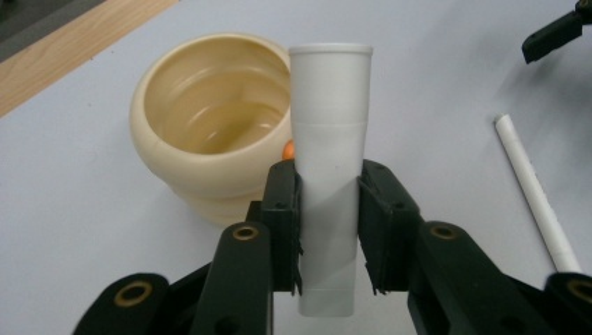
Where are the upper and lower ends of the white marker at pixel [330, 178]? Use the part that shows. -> [331, 44] and [329, 317]
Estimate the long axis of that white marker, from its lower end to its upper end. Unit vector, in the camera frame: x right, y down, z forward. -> (-0.02, -0.97, -0.24)
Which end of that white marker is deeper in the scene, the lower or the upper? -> lower
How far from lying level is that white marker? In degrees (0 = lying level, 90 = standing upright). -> 39°
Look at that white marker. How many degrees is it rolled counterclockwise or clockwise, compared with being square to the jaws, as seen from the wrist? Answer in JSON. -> {"direction": "CCW", "degrees": 1}
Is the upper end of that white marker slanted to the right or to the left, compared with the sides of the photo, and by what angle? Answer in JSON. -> {"direction": "none", "degrees": 0}
